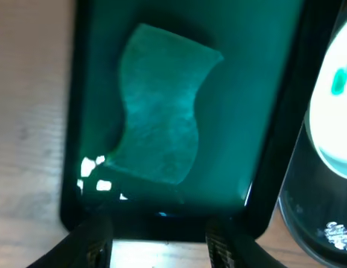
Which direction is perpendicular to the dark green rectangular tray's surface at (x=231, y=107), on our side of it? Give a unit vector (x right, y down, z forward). [0.21, 0.27, -0.94]
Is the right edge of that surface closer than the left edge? no
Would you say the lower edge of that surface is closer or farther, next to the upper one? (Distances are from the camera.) farther
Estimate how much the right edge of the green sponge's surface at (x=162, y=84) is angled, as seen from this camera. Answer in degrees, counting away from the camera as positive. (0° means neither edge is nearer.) 7
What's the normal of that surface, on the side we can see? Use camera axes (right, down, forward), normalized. [0.17, 0.27, -0.95]
